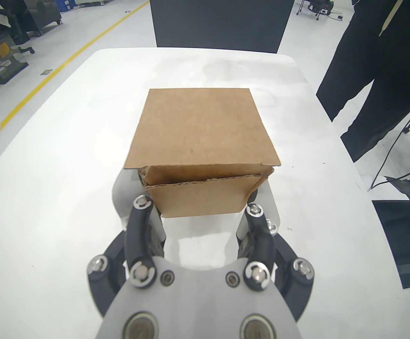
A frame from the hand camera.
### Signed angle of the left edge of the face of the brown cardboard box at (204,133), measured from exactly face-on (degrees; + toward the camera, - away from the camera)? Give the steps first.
Normal (right, down, forward): x=0.03, y=-0.59, z=-0.80
Result: 2

